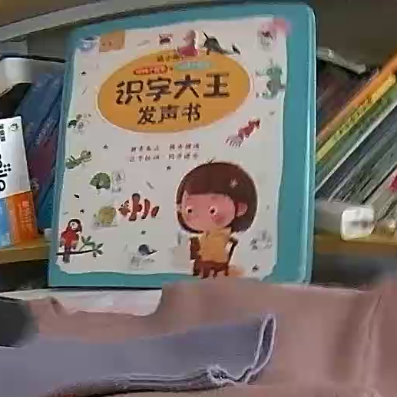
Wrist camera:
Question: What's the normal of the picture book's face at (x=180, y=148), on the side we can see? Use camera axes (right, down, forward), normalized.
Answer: (-0.33, -0.21, -0.92)

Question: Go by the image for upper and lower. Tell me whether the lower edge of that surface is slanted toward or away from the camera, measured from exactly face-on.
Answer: Toward the camera

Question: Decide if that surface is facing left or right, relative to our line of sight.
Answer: Left

